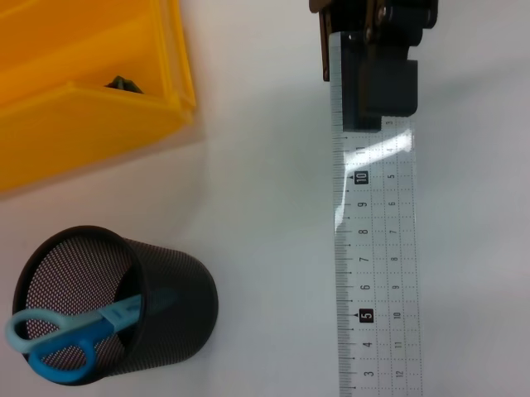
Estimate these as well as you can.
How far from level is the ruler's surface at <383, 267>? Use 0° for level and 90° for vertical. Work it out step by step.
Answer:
Normal (right, down, forward): [-0.10, -0.09, -0.99]
Up: [-0.29, -0.22, -0.93]
Result: 13 degrees
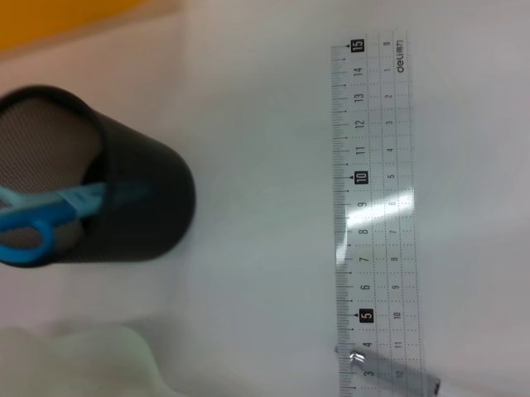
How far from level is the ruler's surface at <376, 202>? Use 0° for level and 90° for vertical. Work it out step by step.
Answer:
Normal (right, down, forward): [-0.24, -0.11, -0.96]
Up: [-0.24, -0.10, -0.96]
Result: 0 degrees
